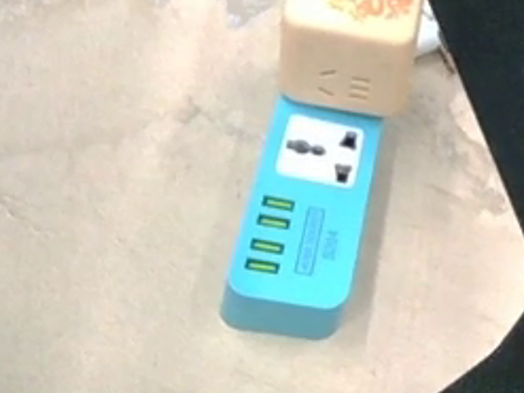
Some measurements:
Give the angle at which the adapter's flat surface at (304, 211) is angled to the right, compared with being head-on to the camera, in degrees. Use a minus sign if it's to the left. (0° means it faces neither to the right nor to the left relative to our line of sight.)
8
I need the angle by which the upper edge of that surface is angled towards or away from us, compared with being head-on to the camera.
31° away from us
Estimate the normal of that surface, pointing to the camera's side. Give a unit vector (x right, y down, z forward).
x=0.08, y=-0.52, z=-0.85
